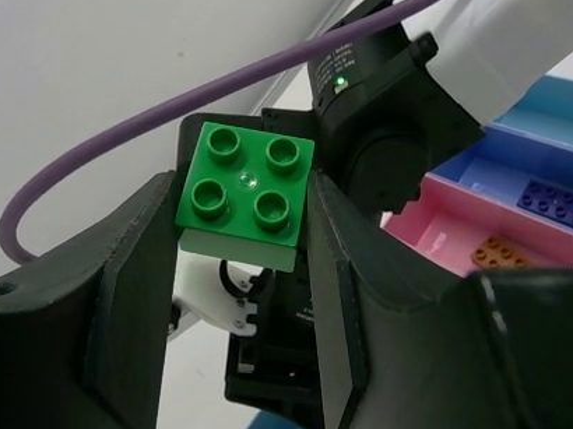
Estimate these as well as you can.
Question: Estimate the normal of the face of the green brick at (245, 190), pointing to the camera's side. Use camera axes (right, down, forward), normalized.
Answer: x=0.09, y=-0.33, z=-0.94

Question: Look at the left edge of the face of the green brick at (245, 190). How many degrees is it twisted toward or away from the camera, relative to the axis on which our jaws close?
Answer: 4° toward

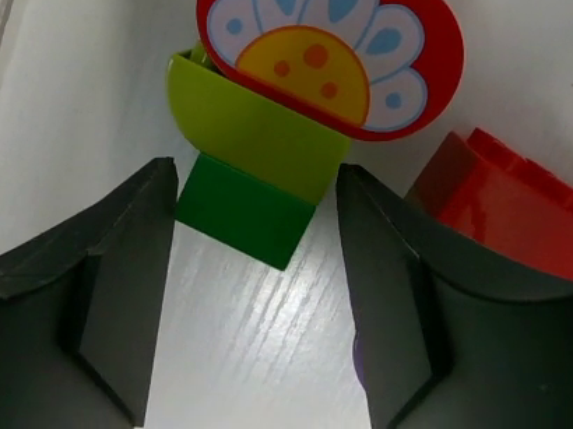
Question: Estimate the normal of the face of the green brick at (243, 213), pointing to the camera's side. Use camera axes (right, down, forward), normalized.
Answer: x=-0.11, y=0.39, z=-0.91

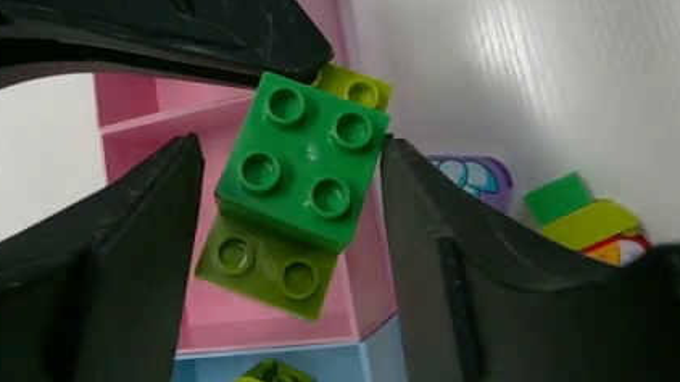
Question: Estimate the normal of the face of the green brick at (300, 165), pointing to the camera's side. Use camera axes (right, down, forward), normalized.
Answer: x=0.05, y=-0.12, z=-0.99

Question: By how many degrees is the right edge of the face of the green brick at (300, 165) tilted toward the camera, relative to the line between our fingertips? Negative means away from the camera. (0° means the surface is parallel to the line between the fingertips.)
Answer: -1

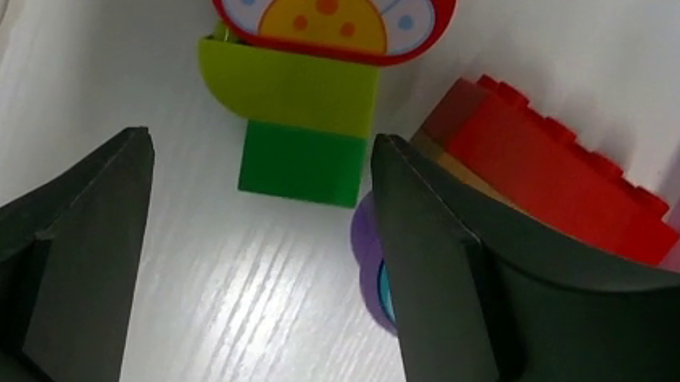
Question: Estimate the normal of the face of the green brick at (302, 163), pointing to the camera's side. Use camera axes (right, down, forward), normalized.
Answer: x=0.05, y=0.30, z=-0.95

